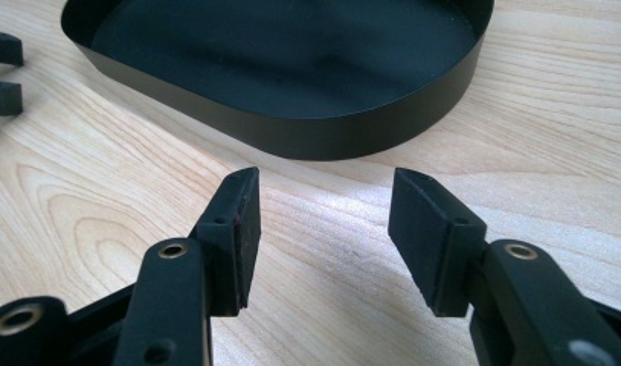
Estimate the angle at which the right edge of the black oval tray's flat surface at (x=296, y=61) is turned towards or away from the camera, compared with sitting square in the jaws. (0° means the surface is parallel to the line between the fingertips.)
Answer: 13 degrees towards
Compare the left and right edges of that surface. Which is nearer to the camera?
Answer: right
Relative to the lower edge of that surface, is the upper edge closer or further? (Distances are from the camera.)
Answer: further
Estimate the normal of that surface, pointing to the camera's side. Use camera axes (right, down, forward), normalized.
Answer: (-0.19, -0.51, -0.84)
